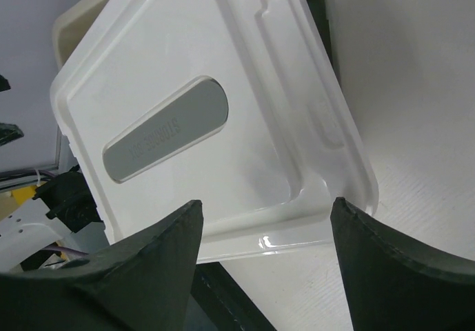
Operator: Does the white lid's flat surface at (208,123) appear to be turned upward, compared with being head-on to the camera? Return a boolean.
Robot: False
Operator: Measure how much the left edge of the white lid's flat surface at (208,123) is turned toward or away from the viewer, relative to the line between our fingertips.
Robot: 32 degrees away.
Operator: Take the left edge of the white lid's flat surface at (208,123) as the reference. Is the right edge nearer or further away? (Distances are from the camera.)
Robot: Nearer.
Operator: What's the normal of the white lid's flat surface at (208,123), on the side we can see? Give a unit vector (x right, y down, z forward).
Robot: [-0.61, 0.24, -0.75]
